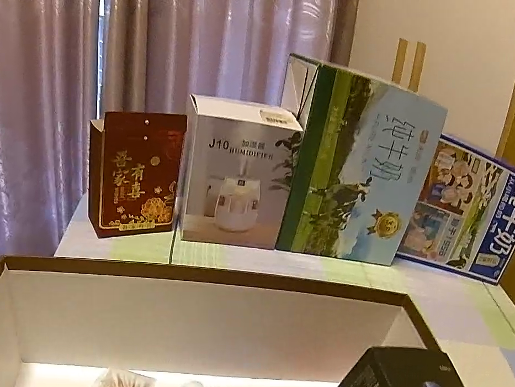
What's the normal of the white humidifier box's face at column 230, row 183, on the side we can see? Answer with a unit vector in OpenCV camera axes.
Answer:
(0.20, 0.41, -0.89)
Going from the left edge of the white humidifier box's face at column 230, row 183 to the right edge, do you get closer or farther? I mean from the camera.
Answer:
farther
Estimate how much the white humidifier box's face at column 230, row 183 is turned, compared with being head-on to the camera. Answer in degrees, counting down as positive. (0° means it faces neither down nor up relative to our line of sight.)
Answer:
23
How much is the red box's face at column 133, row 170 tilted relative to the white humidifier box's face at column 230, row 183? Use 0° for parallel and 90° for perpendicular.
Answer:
16°
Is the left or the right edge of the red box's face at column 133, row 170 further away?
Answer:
right
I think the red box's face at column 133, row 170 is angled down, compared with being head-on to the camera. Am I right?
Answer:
yes
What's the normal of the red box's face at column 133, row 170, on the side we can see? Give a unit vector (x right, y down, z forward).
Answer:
(0.46, 0.40, -0.80)
